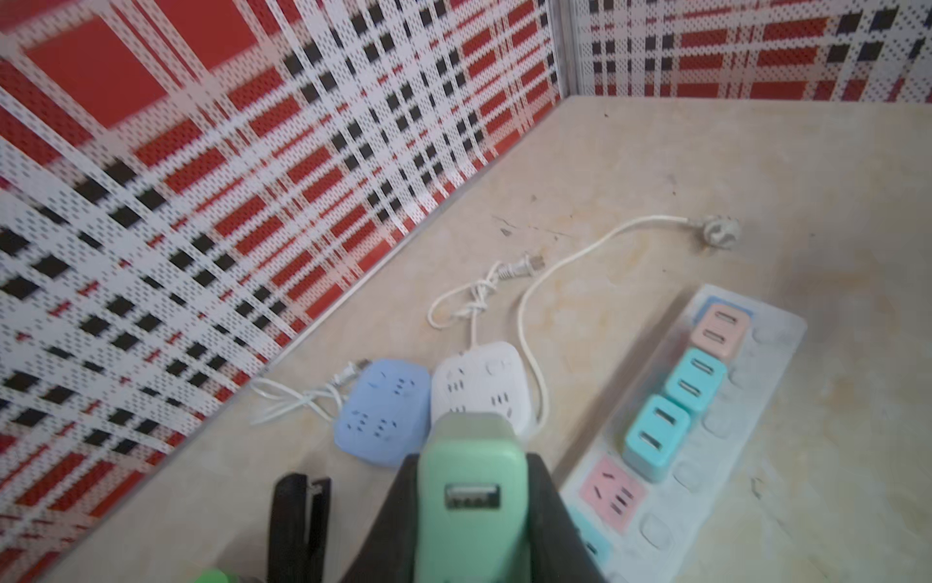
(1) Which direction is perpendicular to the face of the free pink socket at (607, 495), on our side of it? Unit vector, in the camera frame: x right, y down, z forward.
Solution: [-0.34, -0.63, -0.70]
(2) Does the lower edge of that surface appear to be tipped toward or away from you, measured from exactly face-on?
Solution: toward
